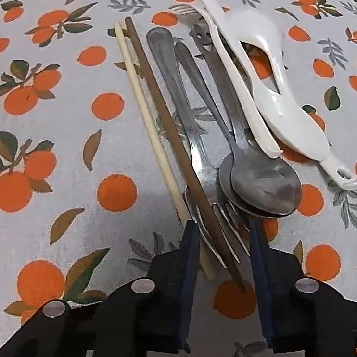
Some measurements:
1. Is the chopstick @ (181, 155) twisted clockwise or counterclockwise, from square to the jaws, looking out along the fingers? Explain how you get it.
Ends: upper (126, 17); lower (242, 290)
Axis, lower to upper (right, down, forward): (-0.36, -0.87, 0.35)
Fingers: (0.14, -0.34, 0.93)
Result: Counterclockwise
